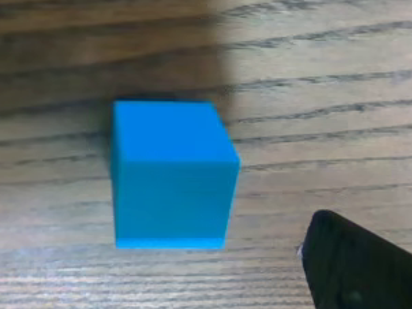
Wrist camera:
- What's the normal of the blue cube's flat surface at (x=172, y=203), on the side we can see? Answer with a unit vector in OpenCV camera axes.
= x=0.21, y=0.45, z=-0.87
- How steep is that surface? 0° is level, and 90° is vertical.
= 7 degrees
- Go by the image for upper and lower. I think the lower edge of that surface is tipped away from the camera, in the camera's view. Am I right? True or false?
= True
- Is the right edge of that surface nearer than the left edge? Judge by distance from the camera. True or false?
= False
